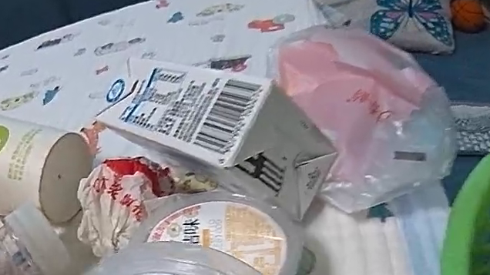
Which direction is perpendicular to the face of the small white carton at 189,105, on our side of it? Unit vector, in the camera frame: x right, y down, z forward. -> (-0.55, -0.47, -0.69)
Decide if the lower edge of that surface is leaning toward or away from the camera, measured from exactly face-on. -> toward
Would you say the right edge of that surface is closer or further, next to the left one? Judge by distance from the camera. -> closer
